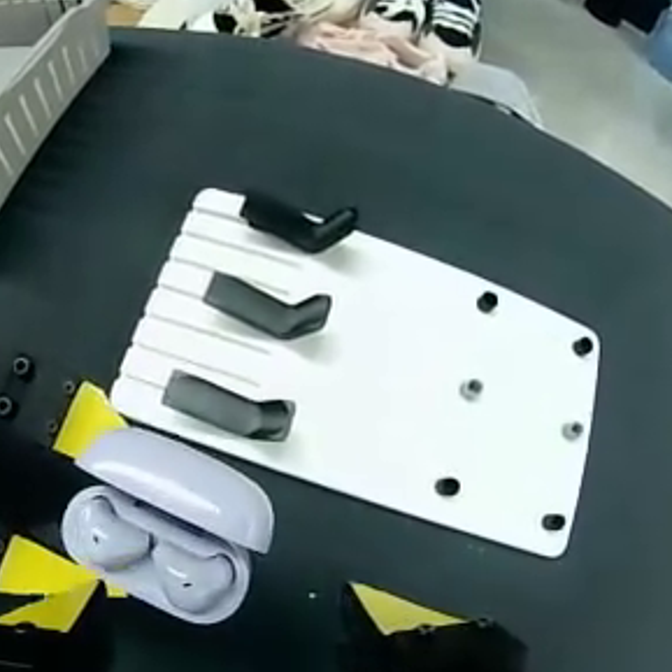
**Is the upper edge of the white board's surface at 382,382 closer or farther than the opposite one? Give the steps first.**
Normal (right, down, forward): (0.16, -0.32, -0.93)
Result: farther

